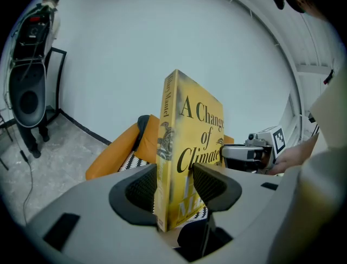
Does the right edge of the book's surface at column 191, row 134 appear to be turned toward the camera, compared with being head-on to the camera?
no

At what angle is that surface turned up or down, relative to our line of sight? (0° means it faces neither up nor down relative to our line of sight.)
down by 2 degrees

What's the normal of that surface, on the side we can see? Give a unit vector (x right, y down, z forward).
[0.57, 0.01, -0.82]

